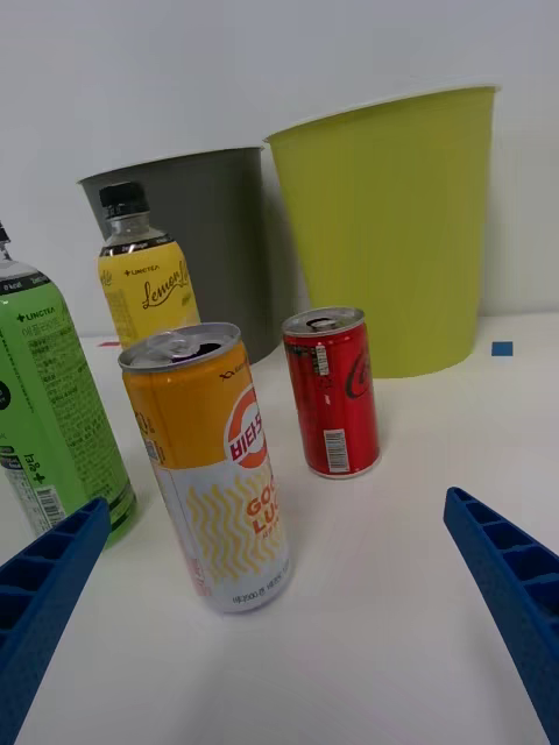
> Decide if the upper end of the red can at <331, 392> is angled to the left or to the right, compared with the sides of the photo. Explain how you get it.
Ends: upper <317, 309>; lower <344, 477>
Result: To the left.
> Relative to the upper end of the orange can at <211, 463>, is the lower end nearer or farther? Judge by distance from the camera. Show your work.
Ends: lower <252, 608>; upper <174, 330>
Axis, upper to lower (right, down, forward): [0.18, 0.91, 0.38]
Result: Farther.
